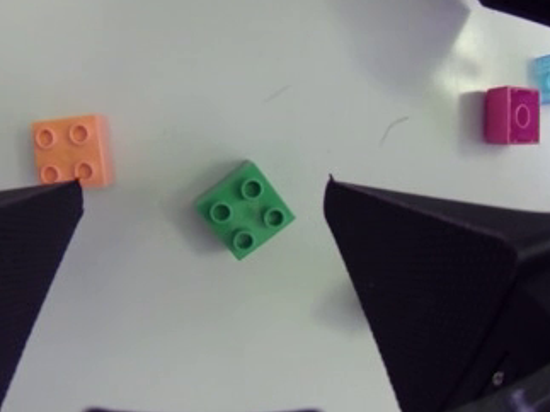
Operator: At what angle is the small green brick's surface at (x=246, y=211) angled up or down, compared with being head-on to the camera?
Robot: Down by 12 degrees
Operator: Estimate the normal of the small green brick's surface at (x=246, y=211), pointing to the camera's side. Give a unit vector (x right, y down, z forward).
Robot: x=0.18, y=0.19, z=-0.96
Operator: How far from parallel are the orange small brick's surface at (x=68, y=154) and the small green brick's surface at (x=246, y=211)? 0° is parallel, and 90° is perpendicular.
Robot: 5 degrees
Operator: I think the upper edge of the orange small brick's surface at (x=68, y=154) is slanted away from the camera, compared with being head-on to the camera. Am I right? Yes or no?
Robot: No
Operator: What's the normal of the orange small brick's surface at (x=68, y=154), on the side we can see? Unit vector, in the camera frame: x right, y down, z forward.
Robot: x=0.18, y=0.28, z=-0.94
